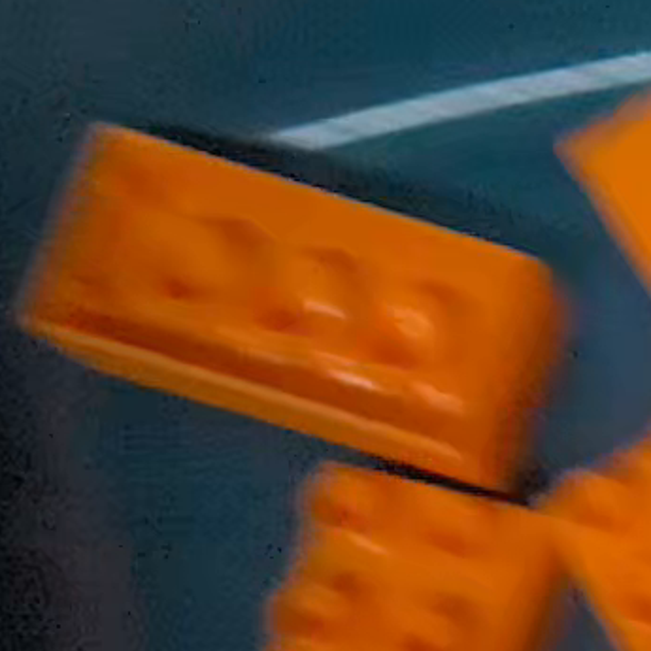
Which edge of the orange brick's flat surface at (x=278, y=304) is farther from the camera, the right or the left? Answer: the left edge
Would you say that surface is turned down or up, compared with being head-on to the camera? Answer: up
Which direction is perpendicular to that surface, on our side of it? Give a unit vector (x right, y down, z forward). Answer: [-0.53, -0.42, -0.74]
